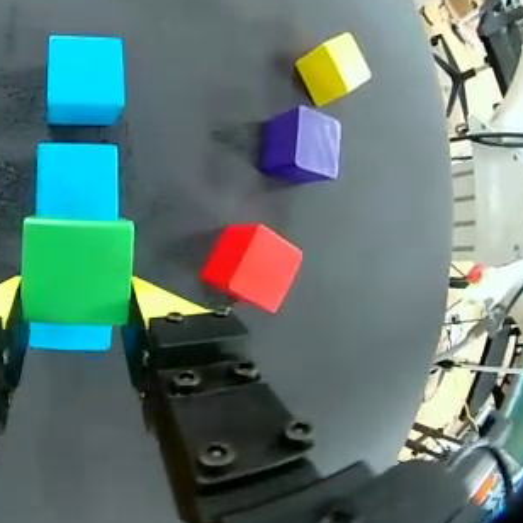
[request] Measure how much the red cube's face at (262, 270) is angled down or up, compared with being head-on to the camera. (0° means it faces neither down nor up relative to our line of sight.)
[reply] 8 degrees down
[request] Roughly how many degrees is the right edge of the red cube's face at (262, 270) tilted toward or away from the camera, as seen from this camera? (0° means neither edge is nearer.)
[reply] 34 degrees away
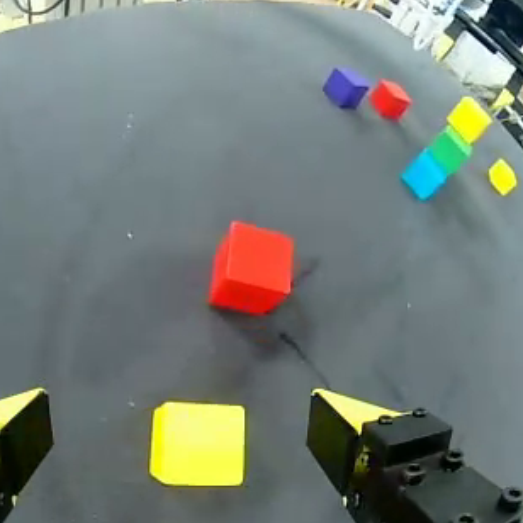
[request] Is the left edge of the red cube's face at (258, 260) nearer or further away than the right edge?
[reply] nearer
